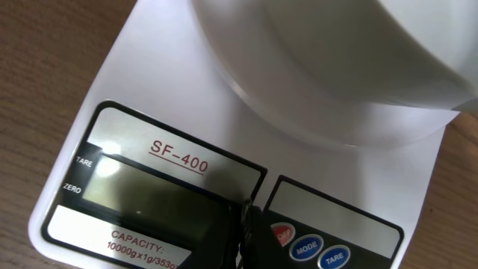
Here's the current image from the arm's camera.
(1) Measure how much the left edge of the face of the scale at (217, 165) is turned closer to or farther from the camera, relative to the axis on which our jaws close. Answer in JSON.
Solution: {"direction": "closer", "degrees": 10}
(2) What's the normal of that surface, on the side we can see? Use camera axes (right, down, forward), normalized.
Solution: x=0.17, y=0.02, z=-0.98
